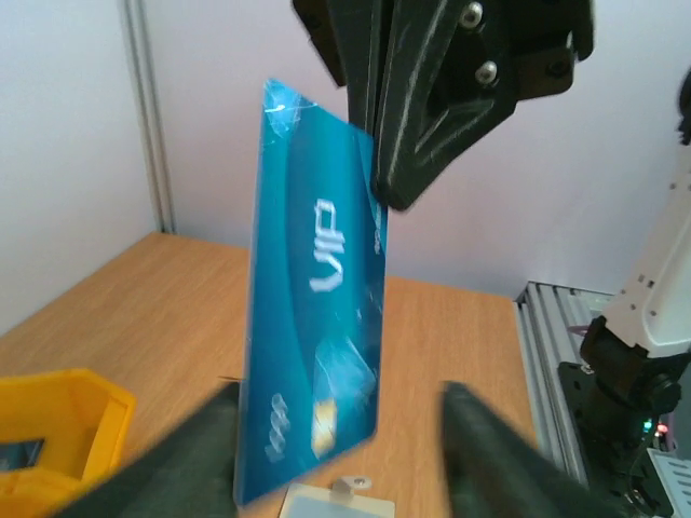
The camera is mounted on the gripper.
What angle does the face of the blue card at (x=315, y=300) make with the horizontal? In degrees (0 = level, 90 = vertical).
70°

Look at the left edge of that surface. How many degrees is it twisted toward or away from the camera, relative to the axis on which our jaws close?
toward by 55°

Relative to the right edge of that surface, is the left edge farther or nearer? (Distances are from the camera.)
nearer

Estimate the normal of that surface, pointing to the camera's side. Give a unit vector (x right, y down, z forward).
(0.81, 0.01, -0.58)

